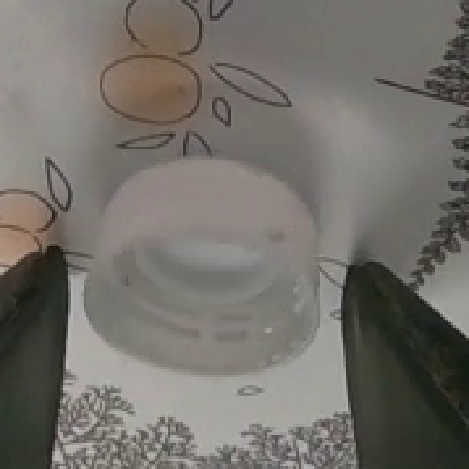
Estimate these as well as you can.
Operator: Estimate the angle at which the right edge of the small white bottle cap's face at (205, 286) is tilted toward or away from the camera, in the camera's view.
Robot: Toward the camera by 7°
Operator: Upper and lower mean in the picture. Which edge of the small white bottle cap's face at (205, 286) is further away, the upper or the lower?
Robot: The lower edge
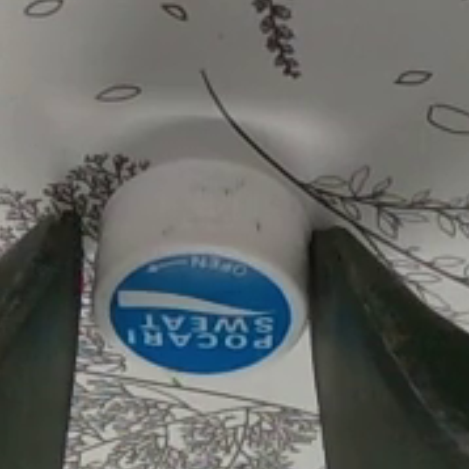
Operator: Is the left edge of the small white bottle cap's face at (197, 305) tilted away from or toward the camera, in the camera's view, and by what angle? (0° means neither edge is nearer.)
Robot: Away from the camera by 4°
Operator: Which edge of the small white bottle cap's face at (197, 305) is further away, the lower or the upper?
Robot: The lower edge
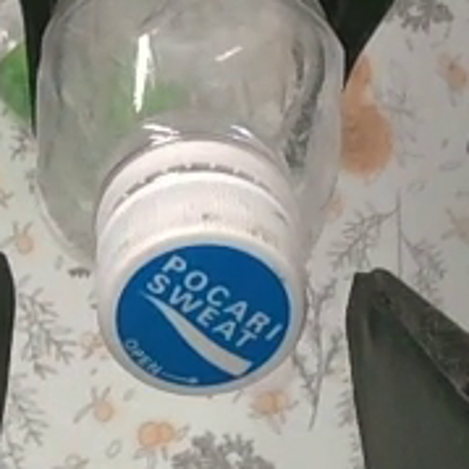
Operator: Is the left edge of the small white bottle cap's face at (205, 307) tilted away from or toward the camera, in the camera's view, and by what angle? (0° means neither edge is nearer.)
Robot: Toward the camera by 5°
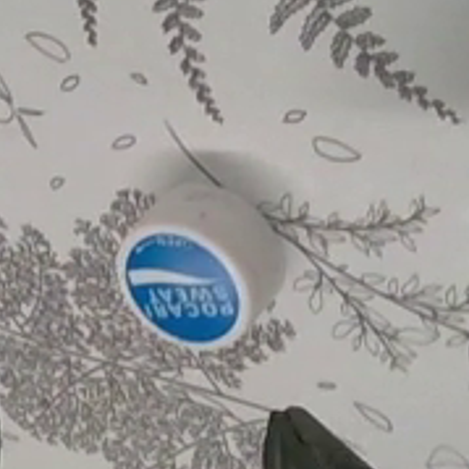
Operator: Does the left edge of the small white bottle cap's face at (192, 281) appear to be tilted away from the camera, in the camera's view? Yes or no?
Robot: Yes
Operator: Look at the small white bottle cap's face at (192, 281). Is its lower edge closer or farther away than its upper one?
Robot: Farther away
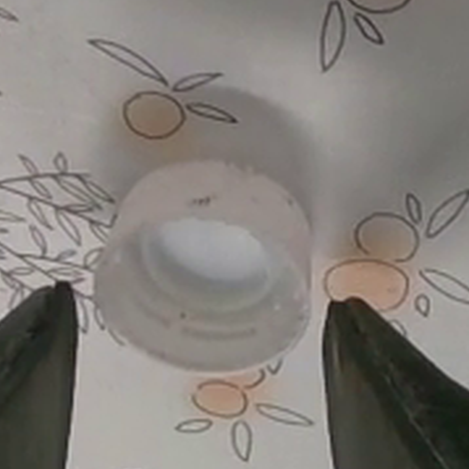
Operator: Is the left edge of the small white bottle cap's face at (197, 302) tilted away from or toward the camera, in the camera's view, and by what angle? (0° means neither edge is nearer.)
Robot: 0°
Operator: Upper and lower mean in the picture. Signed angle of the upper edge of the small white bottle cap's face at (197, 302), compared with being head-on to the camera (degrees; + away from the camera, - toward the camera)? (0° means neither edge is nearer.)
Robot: -7
